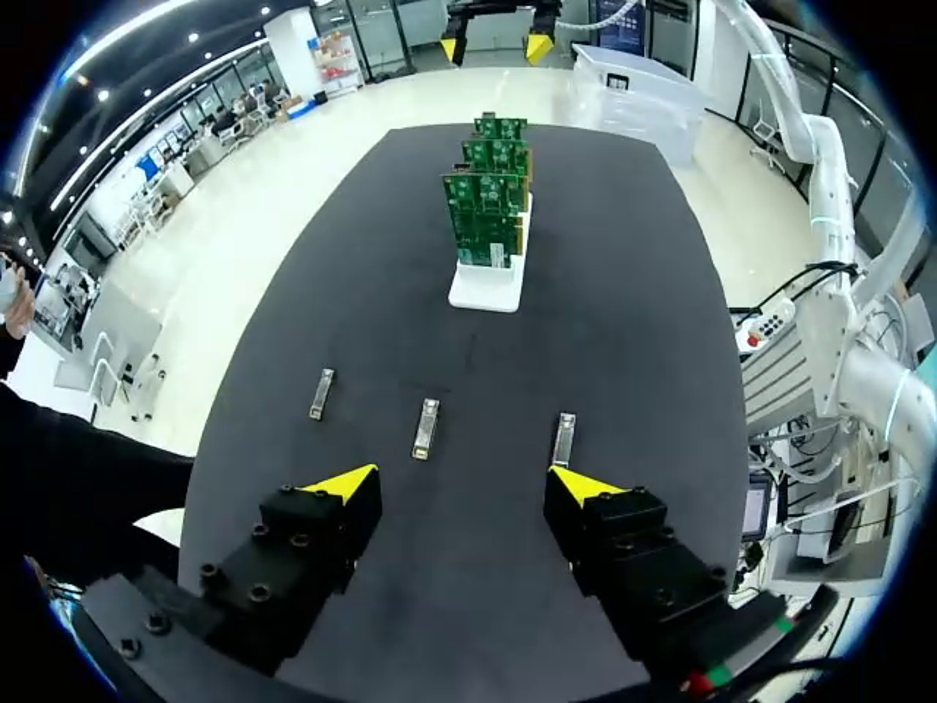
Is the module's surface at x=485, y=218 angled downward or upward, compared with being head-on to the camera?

Downward

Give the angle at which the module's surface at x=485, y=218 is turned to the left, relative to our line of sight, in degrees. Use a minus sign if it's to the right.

11

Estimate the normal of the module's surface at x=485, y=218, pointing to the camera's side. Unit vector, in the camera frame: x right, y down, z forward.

(-0.18, 0.87, -0.46)

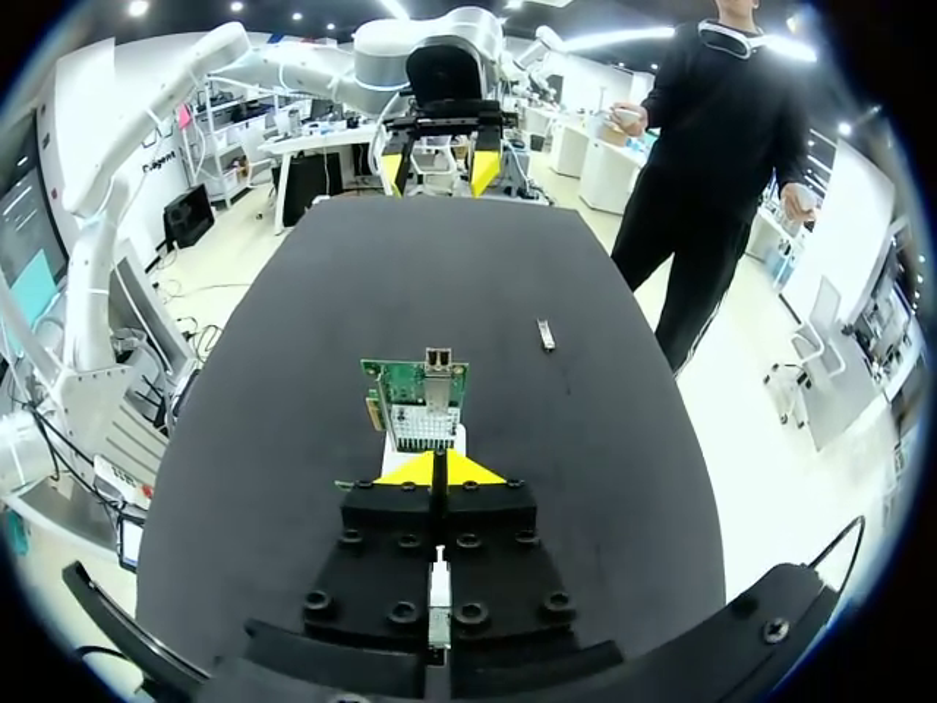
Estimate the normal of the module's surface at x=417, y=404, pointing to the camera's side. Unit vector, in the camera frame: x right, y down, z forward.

(-0.02, 0.73, -0.68)

